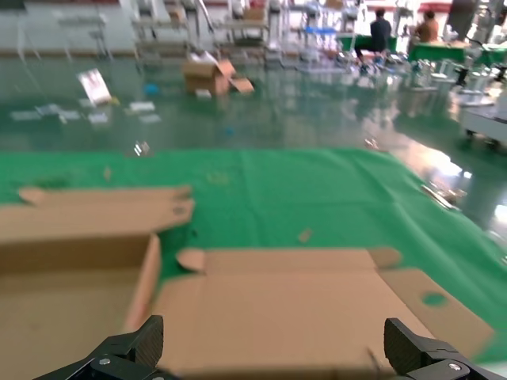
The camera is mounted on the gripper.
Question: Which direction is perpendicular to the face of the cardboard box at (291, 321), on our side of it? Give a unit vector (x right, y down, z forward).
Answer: (-0.01, -0.98, -0.21)

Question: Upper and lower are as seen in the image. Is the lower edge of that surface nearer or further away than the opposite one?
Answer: Nearer

